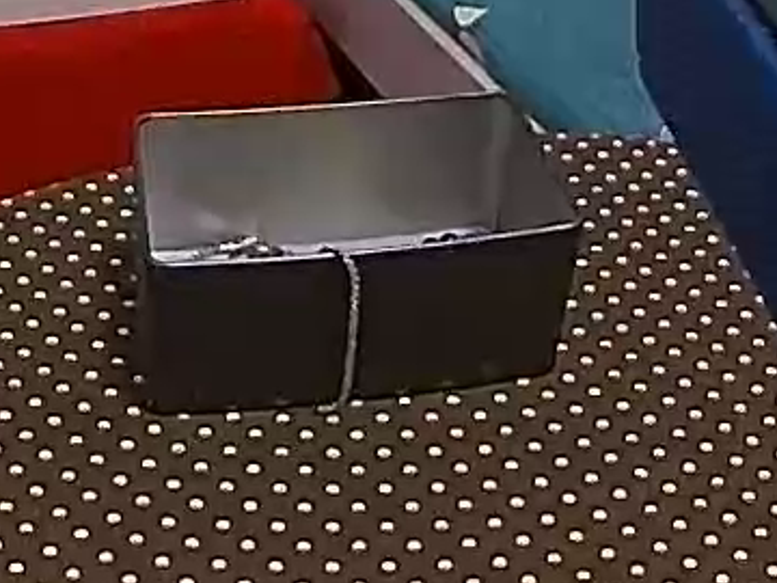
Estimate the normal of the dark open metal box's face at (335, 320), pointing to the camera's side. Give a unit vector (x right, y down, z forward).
x=0.21, y=0.63, z=-0.75

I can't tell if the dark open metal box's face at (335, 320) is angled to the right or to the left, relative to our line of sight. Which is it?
right

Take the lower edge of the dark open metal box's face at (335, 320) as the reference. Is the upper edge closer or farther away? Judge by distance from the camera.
closer

